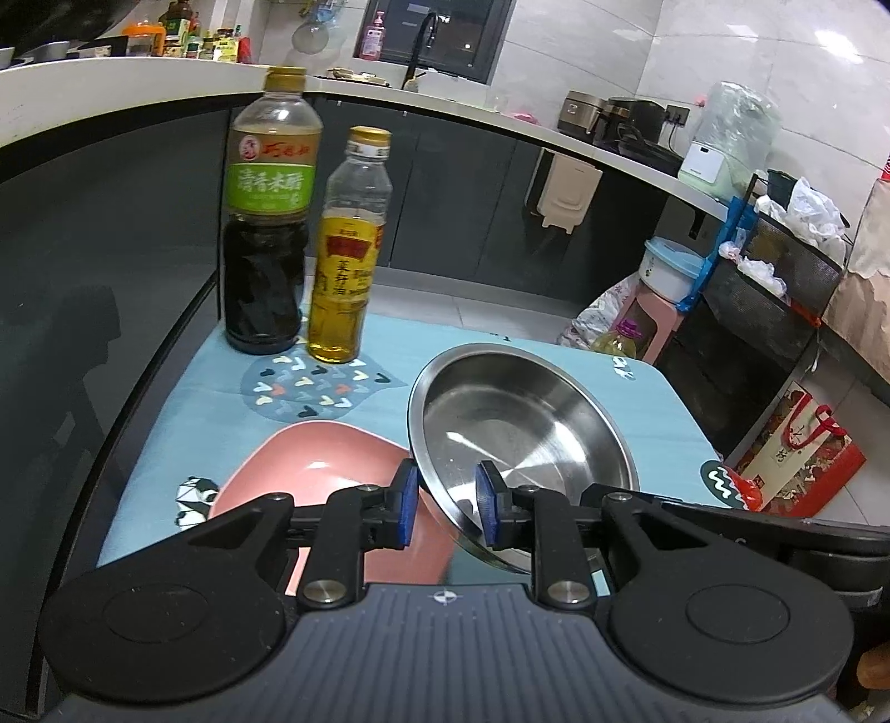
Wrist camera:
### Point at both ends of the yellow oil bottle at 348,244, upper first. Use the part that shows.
372,127 and 331,363

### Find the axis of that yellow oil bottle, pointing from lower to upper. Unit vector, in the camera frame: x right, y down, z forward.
[0.25, -0.82, -0.51]

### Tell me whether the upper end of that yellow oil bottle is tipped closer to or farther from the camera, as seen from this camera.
Closer to the camera

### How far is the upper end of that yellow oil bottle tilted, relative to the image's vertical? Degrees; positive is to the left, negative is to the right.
-10

